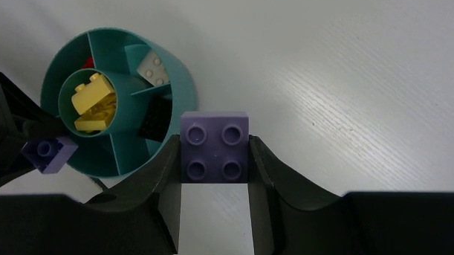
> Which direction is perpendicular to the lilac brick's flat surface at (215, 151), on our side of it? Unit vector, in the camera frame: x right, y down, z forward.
(0.03, 0.11, -0.99)
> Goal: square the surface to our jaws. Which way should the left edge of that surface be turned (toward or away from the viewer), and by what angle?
0 degrees.
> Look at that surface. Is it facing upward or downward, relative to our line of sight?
Downward.
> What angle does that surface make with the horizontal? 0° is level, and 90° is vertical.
13 degrees.
